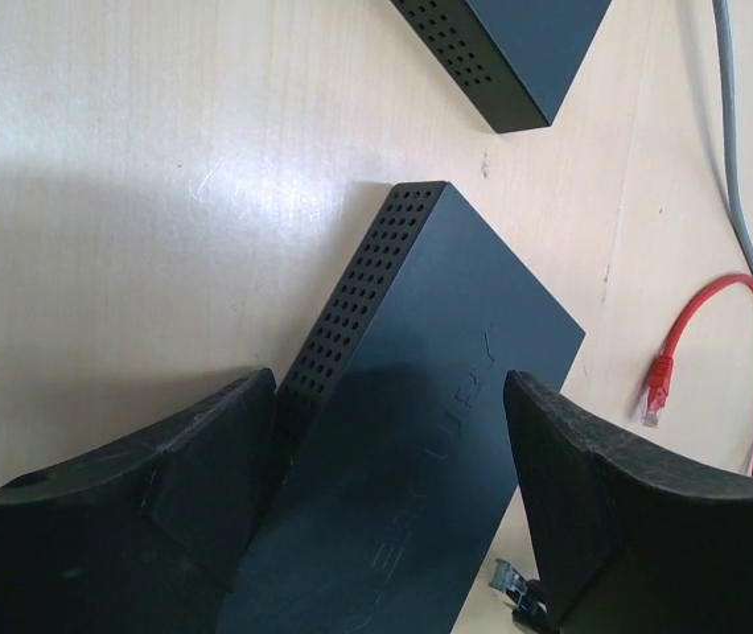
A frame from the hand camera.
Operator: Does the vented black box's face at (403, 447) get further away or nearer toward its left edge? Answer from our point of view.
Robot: Nearer
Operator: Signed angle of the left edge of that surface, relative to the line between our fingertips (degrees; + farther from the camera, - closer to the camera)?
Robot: -37
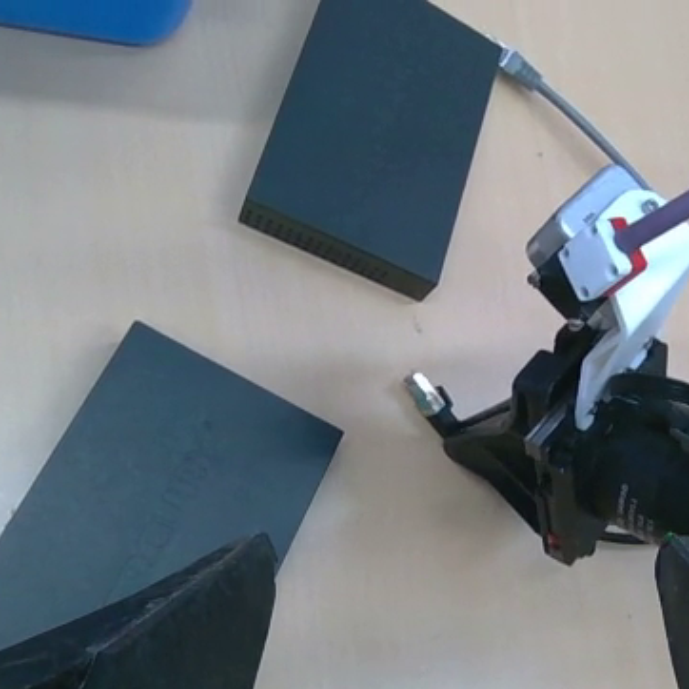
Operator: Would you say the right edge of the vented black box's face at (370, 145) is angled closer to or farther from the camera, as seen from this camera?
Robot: Farther
